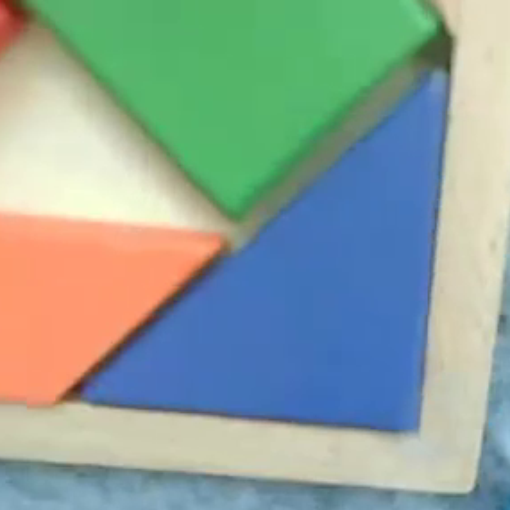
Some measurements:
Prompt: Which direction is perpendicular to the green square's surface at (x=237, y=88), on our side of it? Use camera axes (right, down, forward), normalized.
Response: [-0.22, 0.23, -0.95]

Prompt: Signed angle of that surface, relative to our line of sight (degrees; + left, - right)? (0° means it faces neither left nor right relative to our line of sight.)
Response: 14

